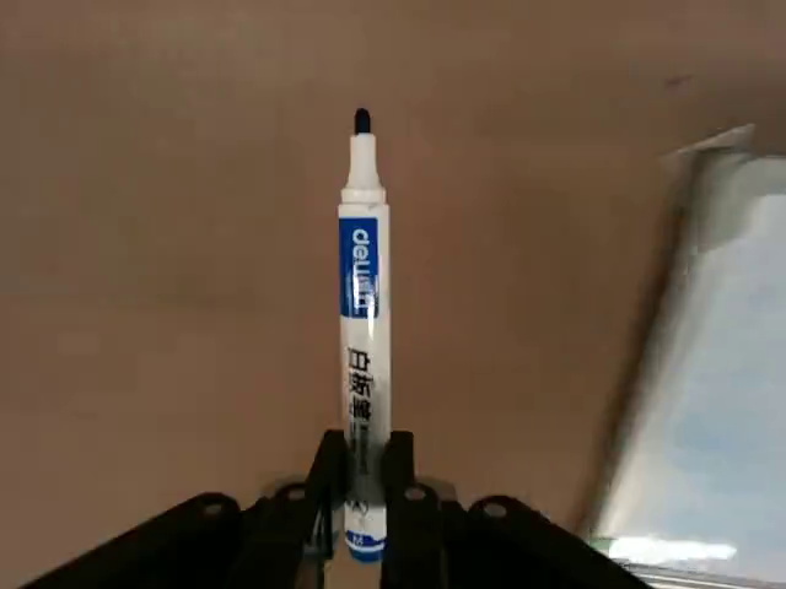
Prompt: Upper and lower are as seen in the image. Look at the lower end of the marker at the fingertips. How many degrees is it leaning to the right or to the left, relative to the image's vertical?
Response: 0 degrees

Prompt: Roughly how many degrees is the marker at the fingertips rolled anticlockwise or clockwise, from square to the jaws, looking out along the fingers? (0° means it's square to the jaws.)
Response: 0 degrees

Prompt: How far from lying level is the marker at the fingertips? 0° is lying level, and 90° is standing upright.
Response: 17 degrees

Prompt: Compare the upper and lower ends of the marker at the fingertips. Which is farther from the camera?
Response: Lower

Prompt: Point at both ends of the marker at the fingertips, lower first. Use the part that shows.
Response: x=367, y=561 and x=364, y=108

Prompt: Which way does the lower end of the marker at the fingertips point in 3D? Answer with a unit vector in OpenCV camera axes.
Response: [0.00, 0.99, 0.13]

